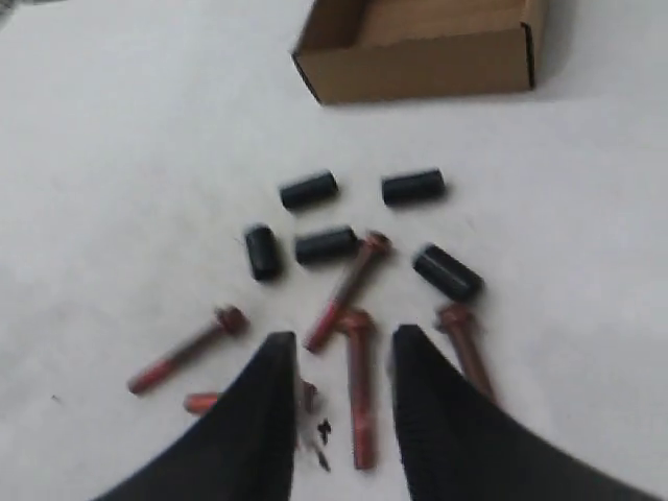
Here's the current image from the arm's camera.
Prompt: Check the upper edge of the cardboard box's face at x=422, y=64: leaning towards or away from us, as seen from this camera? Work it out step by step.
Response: Normal (right, down, forward): [-0.28, 0.85, -0.44]
Result: Towards

